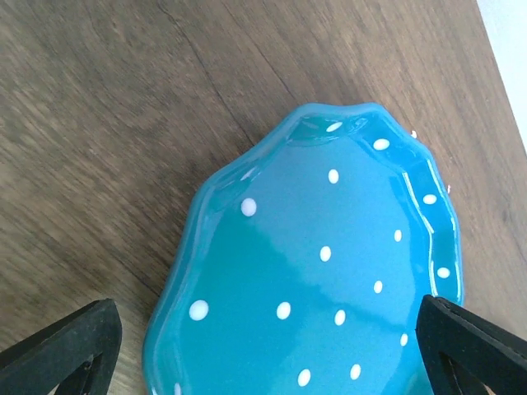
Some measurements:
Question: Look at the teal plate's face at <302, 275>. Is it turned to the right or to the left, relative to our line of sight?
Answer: Right.

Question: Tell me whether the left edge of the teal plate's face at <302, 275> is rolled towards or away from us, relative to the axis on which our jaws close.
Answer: Towards.

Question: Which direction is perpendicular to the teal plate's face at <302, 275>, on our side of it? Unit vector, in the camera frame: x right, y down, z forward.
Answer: x=0.55, y=0.01, z=-0.83

